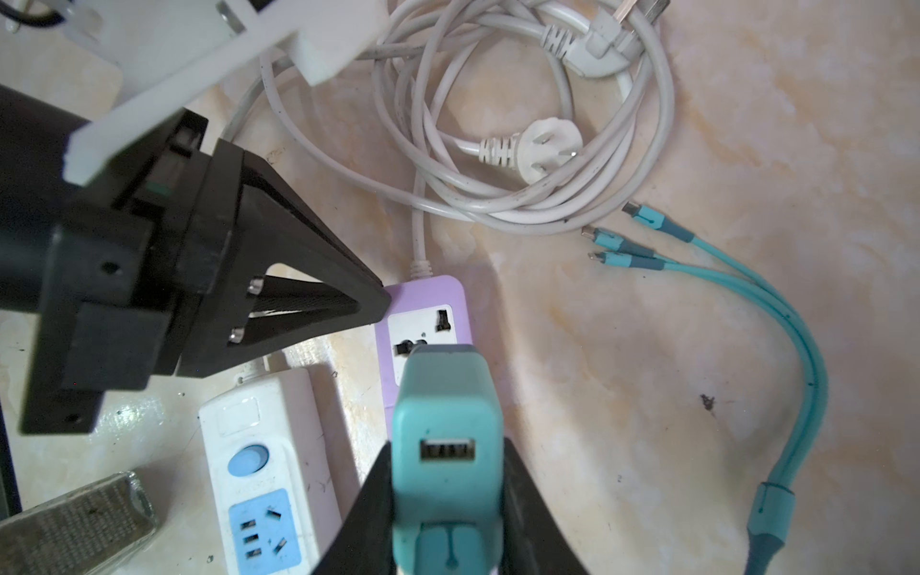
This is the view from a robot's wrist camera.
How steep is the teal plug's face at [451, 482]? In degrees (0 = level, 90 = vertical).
11 deg
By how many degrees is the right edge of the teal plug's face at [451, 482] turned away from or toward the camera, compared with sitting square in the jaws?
0 deg
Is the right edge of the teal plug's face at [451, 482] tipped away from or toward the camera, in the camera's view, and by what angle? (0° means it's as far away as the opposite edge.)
2 deg away
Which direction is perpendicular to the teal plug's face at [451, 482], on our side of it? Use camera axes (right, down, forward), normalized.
[0.05, 0.05, -1.00]
